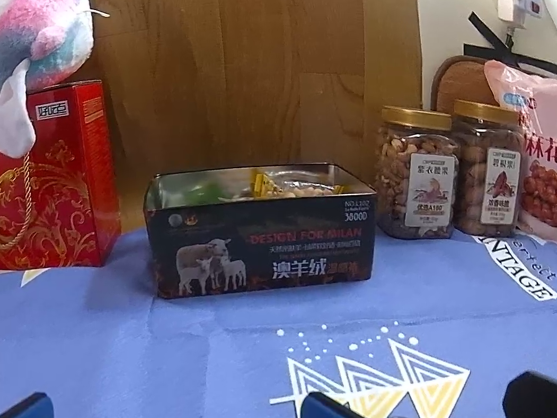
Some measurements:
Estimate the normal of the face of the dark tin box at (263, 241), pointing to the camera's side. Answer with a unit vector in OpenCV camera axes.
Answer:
(0.22, 0.30, -0.93)
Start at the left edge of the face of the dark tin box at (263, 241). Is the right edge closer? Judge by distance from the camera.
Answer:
no
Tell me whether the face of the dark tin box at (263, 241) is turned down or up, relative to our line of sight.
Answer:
down
